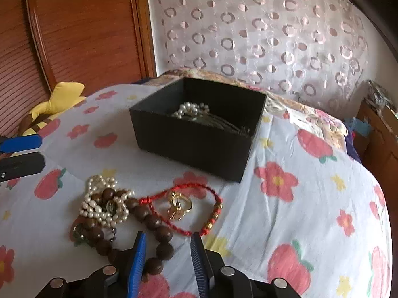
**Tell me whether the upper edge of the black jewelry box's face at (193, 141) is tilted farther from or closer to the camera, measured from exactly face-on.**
Closer.

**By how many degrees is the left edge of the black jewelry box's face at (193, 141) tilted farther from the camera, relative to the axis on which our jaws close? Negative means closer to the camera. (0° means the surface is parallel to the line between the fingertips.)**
31

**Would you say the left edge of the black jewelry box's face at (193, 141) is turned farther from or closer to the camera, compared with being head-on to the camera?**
Farther.

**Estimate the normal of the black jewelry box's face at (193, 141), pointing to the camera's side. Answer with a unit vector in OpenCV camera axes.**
(-0.41, 0.56, -0.71)

